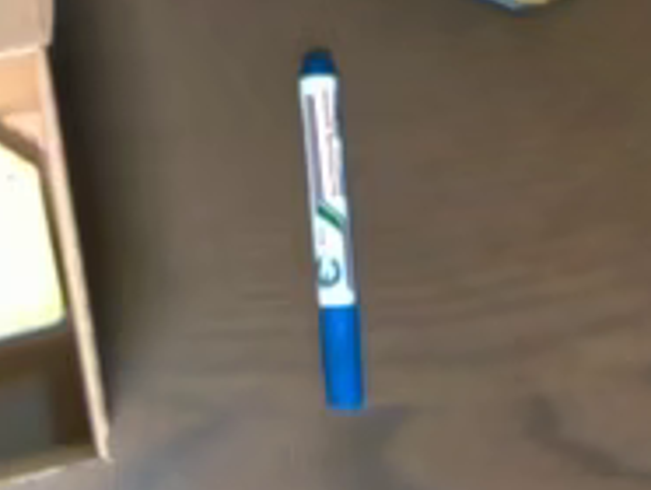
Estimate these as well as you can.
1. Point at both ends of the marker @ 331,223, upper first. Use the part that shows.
315,50 and 347,408
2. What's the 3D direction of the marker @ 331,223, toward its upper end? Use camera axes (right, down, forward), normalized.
[-0.07, -1.00, -0.04]
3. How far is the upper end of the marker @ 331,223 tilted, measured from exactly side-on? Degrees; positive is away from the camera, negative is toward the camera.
-1
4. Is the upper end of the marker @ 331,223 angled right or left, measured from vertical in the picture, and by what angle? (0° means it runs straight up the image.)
5° left.
